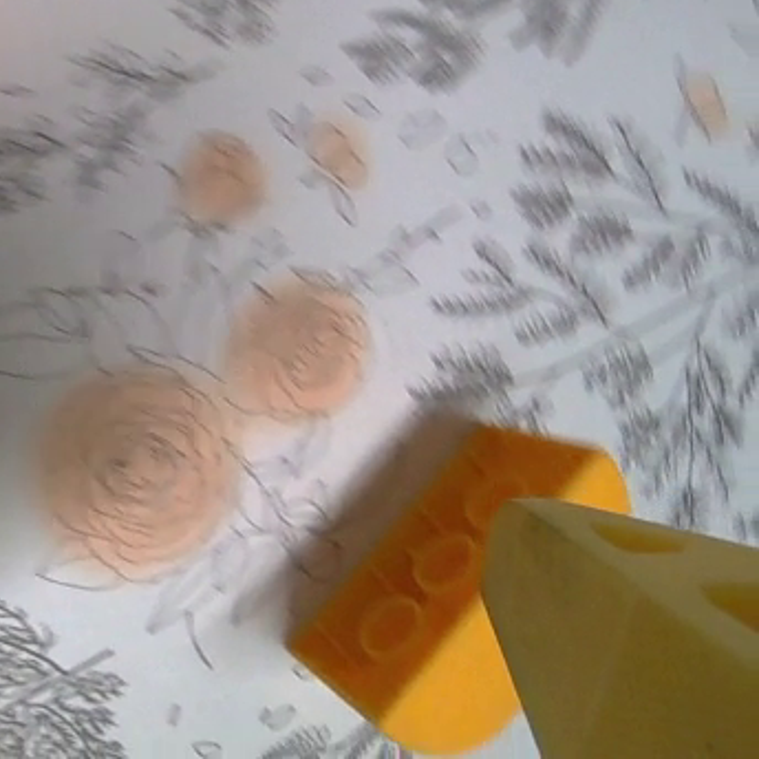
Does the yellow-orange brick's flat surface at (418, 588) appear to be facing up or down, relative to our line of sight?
Up.
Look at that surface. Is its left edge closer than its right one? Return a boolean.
False
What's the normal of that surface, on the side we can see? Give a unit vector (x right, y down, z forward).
x=-0.53, y=-0.68, z=-0.50
